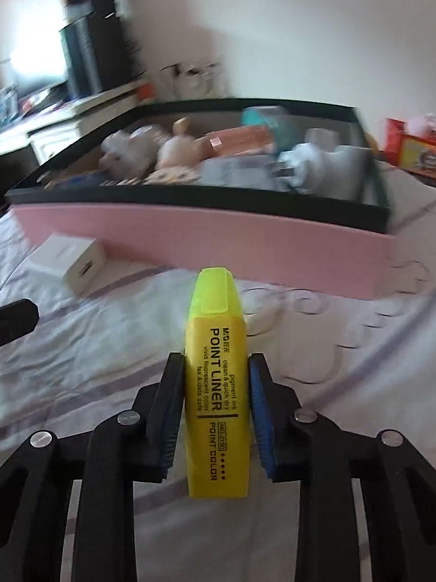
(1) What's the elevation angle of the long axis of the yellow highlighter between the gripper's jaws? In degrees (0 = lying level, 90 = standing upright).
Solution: 9 degrees
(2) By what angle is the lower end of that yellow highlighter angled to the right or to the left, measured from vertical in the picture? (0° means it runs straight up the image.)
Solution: 2 degrees right
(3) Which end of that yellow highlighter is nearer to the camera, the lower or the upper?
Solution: lower
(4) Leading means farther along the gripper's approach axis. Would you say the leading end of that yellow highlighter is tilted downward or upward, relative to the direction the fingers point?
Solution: up
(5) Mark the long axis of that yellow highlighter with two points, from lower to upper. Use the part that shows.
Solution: <221, 498> and <214, 268>
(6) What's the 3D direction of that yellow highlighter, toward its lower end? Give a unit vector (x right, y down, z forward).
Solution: (0.03, 0.84, -0.54)
